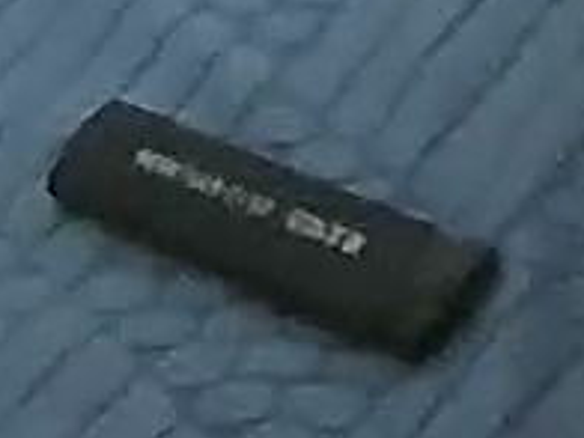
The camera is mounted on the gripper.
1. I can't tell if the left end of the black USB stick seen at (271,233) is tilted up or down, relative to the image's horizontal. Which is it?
Up
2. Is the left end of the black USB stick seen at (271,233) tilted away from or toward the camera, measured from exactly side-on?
Away from the camera
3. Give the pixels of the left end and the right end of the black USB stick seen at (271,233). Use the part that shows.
(60,143) and (483,320)
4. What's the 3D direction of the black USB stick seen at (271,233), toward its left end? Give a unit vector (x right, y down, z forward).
x=-0.82, y=-0.34, z=0.46
